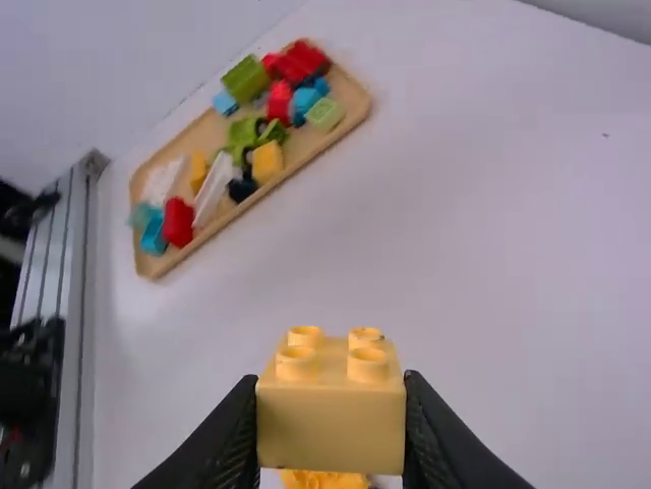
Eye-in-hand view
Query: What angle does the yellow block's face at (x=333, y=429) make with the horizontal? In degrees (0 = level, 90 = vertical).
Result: 46 deg
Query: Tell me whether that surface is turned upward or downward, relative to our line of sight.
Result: Down
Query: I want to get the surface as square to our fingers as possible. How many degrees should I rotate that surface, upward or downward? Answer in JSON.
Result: {"turn": "down", "degrees": 17}
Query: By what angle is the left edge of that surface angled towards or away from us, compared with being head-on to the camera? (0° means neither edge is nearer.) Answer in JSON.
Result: {"direction": "away", "degrees": 5}
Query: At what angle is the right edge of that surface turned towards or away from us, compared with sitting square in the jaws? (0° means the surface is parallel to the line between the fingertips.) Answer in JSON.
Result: {"direction": "towards", "degrees": 5}
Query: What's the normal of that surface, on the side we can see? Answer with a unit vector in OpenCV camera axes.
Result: [-0.09, 0.14, -0.99]
